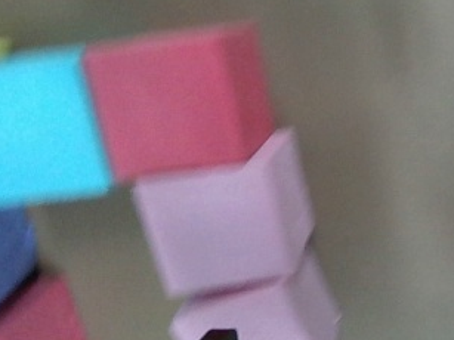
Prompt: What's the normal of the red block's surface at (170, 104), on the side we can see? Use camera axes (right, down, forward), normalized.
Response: [-0.27, 0.34, -0.90]

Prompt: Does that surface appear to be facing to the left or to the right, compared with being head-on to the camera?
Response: left

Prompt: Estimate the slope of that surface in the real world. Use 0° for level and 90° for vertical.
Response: 2°

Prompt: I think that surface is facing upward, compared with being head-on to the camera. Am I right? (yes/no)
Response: no

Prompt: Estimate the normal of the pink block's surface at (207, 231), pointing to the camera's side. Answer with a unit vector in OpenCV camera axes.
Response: [-0.27, 0.29, -0.92]

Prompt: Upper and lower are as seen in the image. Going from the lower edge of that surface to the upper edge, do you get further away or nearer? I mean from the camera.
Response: nearer

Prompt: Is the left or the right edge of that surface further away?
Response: left

